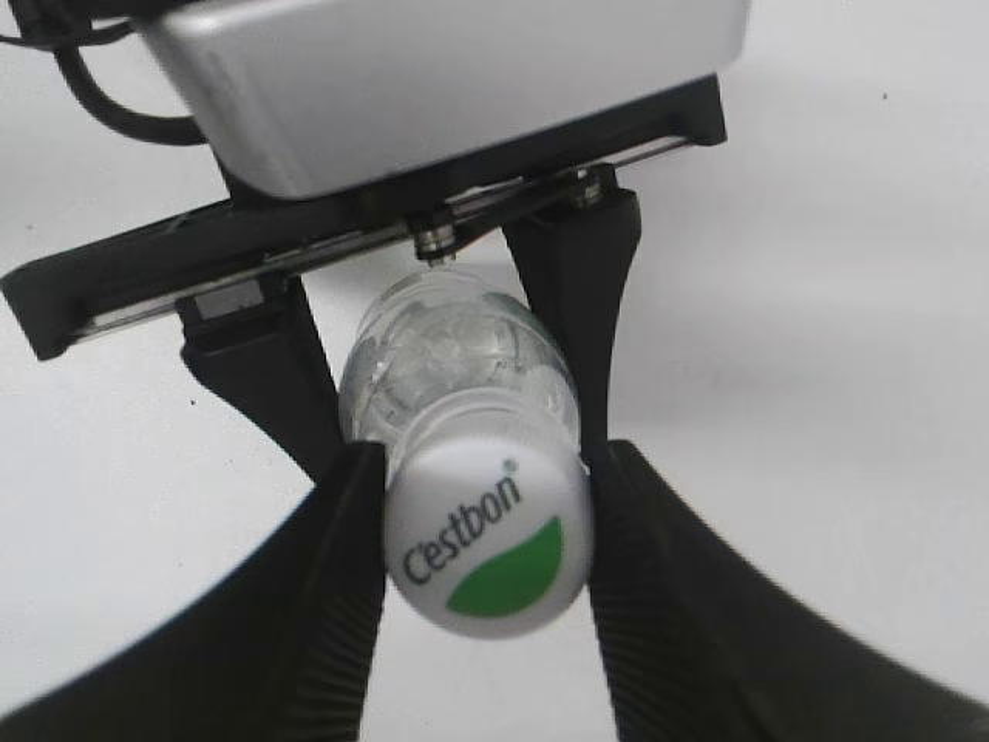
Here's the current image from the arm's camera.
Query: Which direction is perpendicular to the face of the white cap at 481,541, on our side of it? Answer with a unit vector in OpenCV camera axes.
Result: x=-0.13, y=0.21, z=-0.97
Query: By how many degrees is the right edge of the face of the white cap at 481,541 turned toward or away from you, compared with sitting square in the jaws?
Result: toward by 9 deg
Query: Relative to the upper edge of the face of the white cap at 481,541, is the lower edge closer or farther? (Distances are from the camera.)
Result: farther
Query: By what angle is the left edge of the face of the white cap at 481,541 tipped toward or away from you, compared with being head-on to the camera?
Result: away by 9 deg
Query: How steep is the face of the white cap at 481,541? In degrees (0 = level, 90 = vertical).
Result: 15 deg
